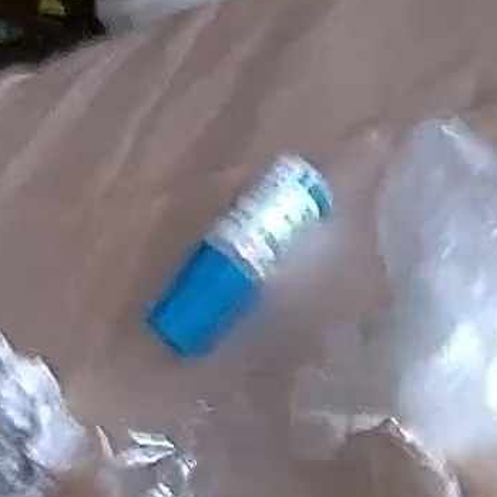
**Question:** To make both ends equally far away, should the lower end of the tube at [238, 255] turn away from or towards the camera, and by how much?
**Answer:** Turn it away from the camera by 11 degrees.

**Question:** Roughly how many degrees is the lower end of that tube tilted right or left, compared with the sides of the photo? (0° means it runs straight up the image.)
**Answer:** Left by 39 degrees.

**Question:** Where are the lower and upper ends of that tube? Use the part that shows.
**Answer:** [166, 348] and [312, 166]

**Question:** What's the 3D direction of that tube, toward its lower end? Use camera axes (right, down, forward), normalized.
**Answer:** [-0.62, 0.75, -0.21]

